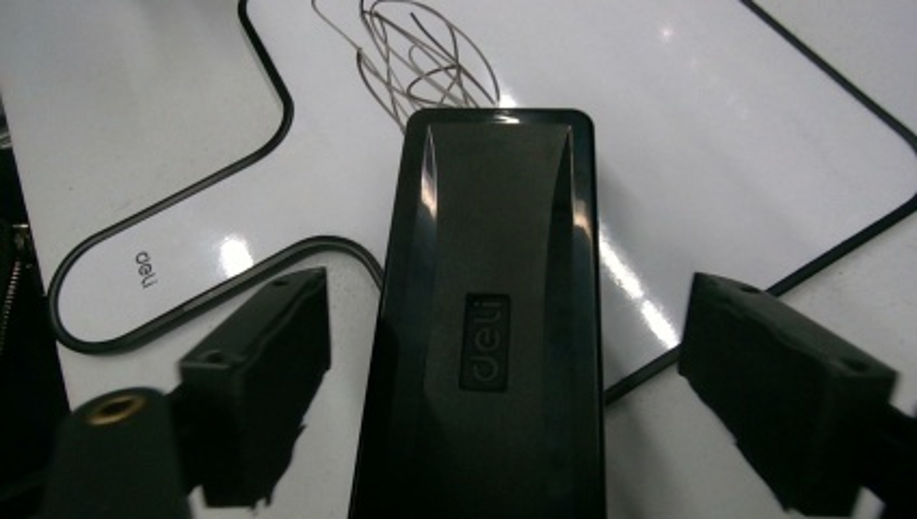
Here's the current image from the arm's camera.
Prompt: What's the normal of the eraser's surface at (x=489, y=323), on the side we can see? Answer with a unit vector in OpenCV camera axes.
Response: x=-0.09, y=-0.40, z=-0.91

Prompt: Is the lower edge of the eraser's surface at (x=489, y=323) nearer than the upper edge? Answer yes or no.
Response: yes

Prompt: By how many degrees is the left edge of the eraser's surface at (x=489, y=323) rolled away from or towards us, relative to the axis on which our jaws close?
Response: 6 degrees away

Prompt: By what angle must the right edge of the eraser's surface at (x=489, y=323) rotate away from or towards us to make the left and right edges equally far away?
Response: turn it 2 degrees away from us

